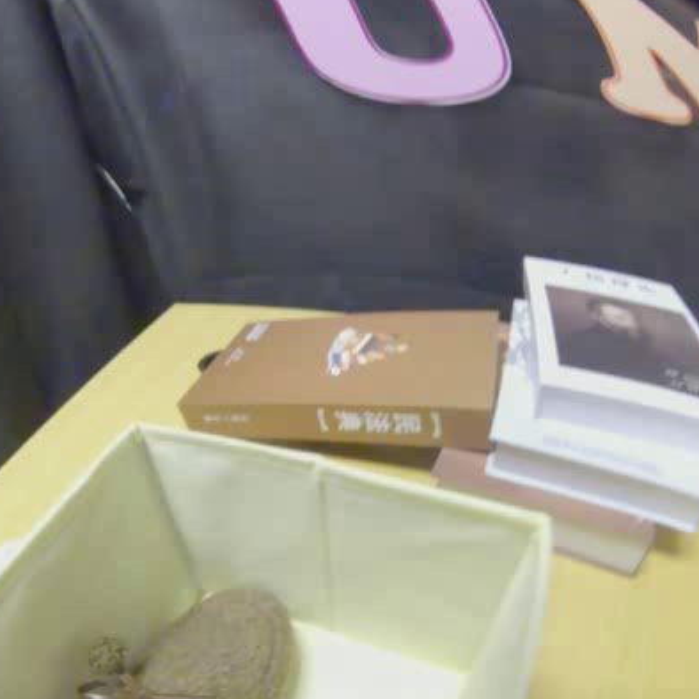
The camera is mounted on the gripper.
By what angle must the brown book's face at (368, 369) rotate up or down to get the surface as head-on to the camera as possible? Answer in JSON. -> {"turn": "down", "degrees": 60}
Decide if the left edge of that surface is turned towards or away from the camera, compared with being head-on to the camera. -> Away
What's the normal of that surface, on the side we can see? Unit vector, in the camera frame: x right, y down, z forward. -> (-0.21, -0.86, -0.46)
